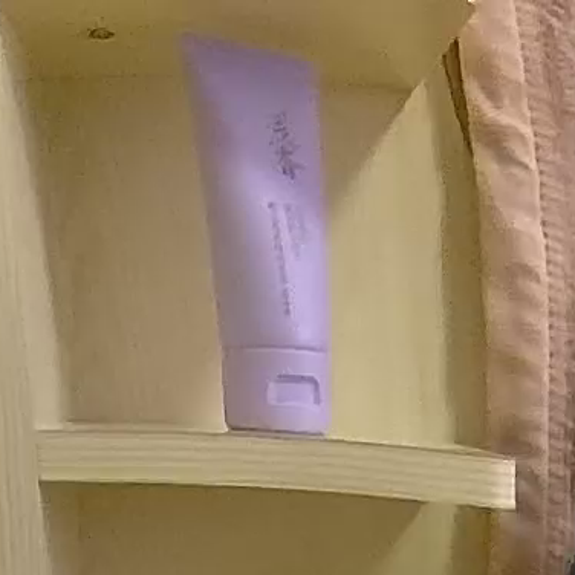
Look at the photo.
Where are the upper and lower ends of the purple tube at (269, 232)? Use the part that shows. (252, 36) and (274, 431)
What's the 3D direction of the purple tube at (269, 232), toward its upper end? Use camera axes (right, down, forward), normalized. (0.01, -0.98, 0.20)
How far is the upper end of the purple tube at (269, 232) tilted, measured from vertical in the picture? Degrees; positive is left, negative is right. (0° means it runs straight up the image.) 3
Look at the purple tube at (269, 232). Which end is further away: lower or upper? the upper end
